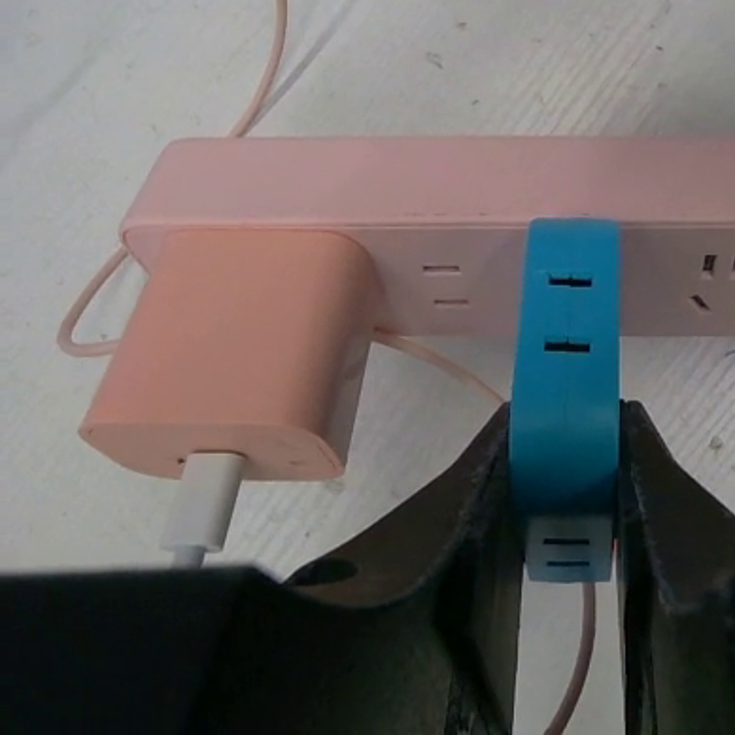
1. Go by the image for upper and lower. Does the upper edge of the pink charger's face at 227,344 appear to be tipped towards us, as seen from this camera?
Nope.
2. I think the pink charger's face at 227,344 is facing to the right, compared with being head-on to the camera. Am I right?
Nope.
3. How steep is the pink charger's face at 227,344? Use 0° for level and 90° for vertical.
29 degrees.
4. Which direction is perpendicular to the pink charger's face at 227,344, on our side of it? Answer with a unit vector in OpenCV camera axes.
(-0.23, -0.48, -0.85)
